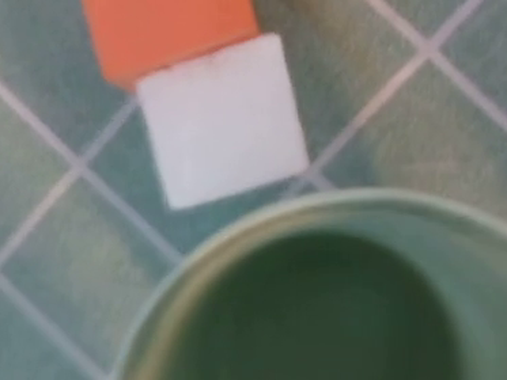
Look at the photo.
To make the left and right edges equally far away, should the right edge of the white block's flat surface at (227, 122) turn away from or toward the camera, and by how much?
0 degrees
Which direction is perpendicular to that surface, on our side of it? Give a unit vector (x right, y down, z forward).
(0.04, 0.03, -1.00)
